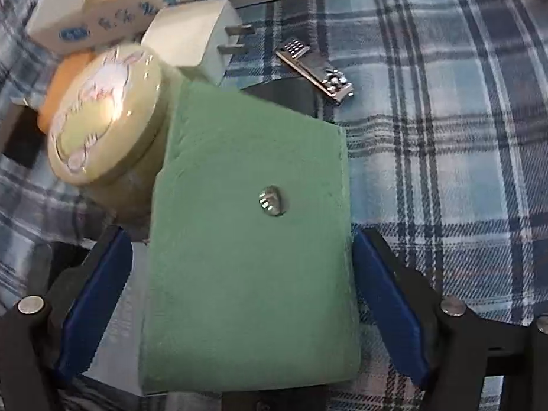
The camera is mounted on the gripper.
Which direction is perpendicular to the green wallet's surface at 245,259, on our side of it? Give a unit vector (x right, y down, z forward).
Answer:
[0.14, -0.33, -0.93]
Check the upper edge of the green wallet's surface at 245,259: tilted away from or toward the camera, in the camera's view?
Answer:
Away from the camera
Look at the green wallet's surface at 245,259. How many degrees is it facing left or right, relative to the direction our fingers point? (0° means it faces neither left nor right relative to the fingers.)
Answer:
4 degrees right
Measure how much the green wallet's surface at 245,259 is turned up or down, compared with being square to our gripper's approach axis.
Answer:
45 degrees up
